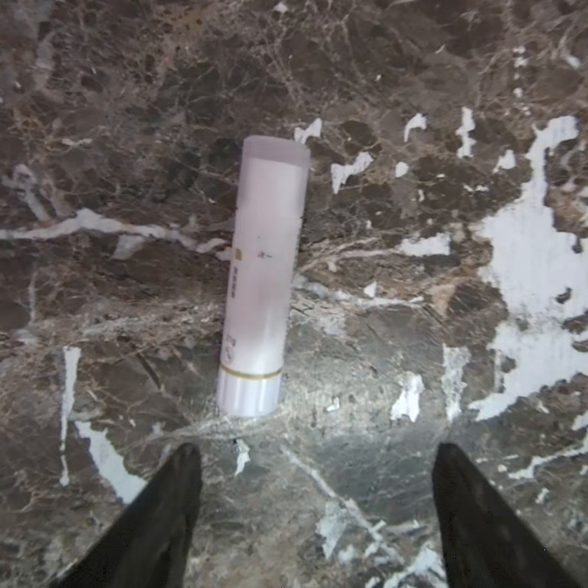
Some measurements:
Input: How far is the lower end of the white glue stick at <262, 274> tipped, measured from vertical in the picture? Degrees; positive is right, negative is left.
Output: -6
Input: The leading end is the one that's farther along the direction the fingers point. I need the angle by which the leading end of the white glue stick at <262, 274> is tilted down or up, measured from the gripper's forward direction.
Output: up by 70 degrees
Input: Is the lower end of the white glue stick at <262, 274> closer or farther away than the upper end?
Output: farther away
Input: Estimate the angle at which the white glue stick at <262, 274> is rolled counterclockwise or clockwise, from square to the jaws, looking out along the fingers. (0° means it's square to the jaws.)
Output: clockwise by 8 degrees
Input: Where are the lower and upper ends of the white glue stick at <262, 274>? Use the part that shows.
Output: <247, 418> and <276, 137>
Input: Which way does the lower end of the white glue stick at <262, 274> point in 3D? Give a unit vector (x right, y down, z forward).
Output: x=-0.11, y=0.97, z=0.23
